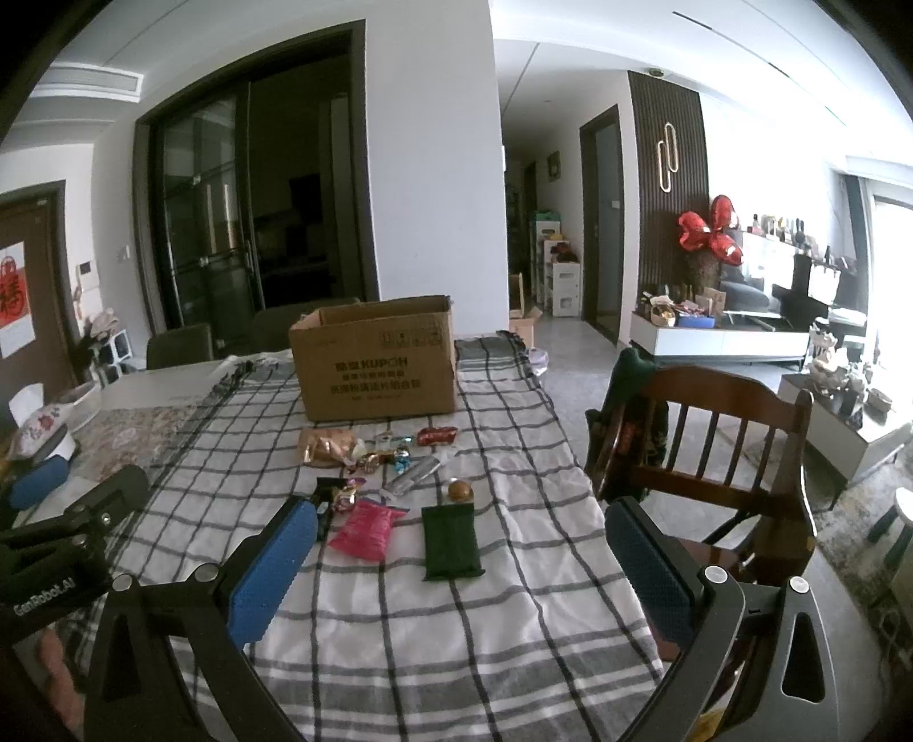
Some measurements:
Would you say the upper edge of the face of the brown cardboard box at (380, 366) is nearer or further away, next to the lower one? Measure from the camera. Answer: Nearer.
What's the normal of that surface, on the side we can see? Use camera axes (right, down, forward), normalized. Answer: x=0.04, y=0.40, z=-0.92
